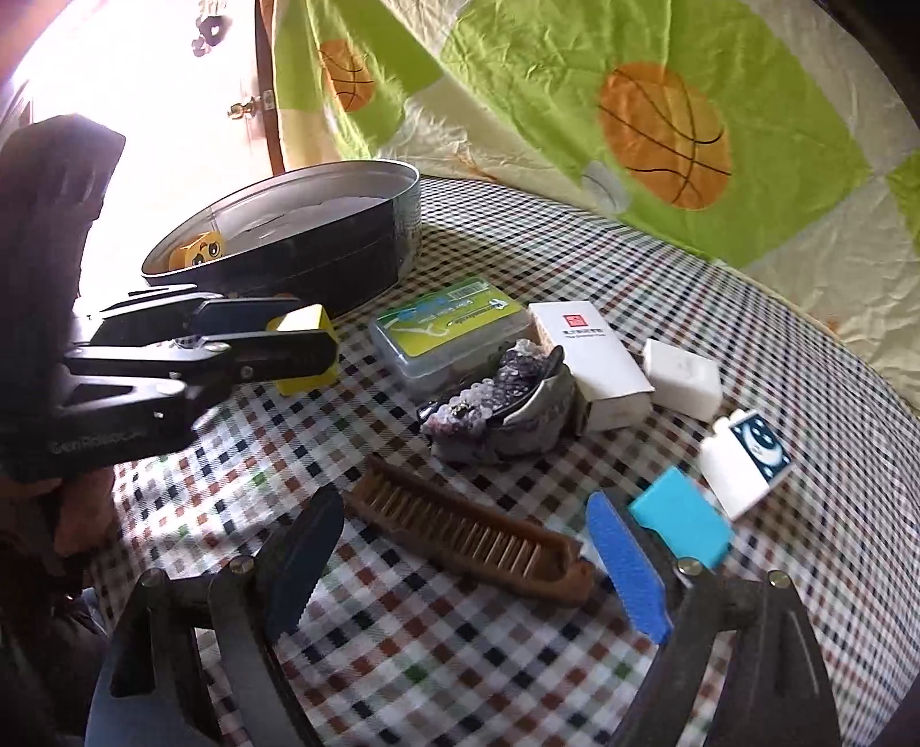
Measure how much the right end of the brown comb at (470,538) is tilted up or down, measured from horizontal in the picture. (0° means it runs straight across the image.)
23 deg down
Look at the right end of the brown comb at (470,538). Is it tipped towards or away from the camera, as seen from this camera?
towards the camera
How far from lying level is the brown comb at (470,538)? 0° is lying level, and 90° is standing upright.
2 deg
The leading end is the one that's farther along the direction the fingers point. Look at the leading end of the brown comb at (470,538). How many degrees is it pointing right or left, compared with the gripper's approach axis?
67 deg left
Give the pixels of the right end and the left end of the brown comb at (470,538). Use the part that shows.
(593,584) and (350,480)
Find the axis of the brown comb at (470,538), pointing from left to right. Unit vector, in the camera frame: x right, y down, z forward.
(0.90, 0.29, -0.34)
